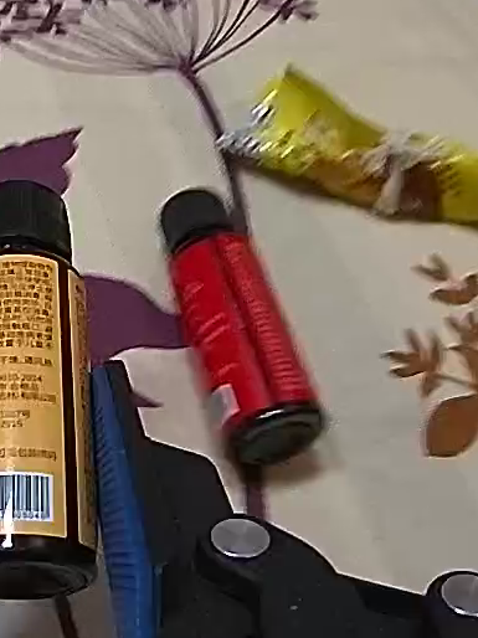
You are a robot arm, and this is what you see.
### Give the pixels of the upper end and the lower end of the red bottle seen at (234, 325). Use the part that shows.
(183, 191) and (280, 459)

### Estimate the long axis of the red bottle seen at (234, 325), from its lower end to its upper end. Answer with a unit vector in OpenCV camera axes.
(-0.29, -0.76, 0.58)

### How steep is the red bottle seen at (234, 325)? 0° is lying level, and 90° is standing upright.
2°

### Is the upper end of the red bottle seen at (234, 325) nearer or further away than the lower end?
further away

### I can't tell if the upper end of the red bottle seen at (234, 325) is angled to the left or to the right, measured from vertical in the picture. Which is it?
left

